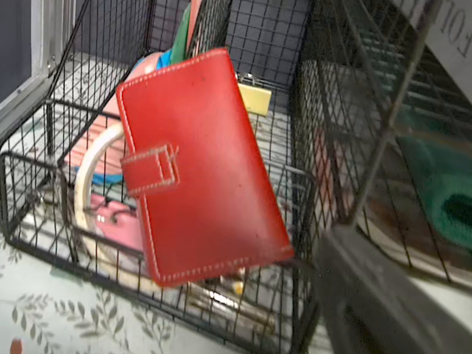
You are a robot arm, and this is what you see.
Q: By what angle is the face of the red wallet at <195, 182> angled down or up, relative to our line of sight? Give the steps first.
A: Normal (right, down, forward): x=-0.16, y=-0.04, z=-0.99
Result: Up by 2 deg
